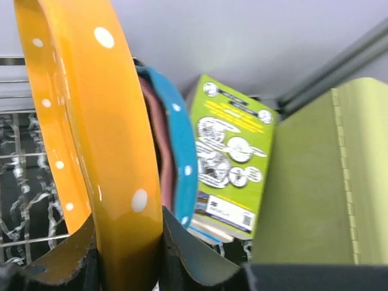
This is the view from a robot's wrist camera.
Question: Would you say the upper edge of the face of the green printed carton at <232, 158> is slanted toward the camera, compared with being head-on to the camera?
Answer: no

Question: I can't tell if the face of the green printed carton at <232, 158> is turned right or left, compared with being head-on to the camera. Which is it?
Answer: right

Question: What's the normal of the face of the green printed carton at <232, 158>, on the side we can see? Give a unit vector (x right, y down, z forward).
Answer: [0.43, -0.35, -0.83]

